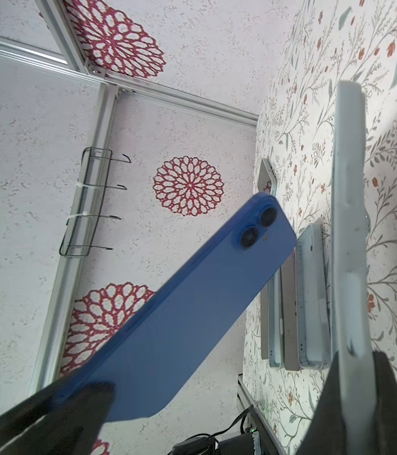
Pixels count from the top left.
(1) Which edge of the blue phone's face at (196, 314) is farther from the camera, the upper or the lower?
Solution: the lower edge
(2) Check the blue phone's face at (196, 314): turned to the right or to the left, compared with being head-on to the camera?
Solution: to the right
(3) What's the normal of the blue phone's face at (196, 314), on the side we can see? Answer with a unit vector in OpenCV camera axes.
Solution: x=0.51, y=0.43, z=-0.75
